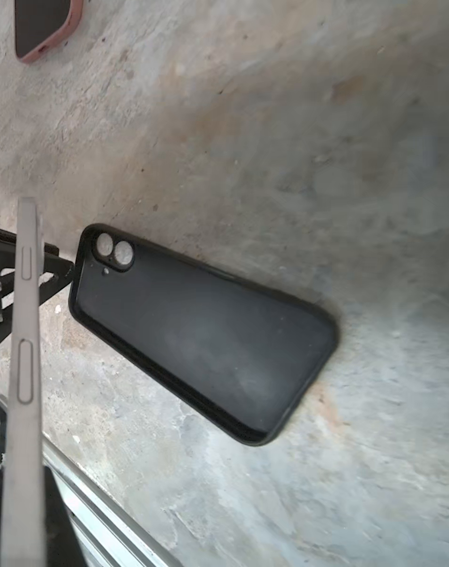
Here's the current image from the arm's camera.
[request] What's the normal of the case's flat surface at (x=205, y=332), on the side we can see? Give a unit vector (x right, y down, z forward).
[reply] [-0.39, 0.09, -0.92]
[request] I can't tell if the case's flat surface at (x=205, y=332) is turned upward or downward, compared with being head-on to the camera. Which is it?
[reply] Down
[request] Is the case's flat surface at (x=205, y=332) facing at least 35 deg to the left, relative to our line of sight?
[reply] No
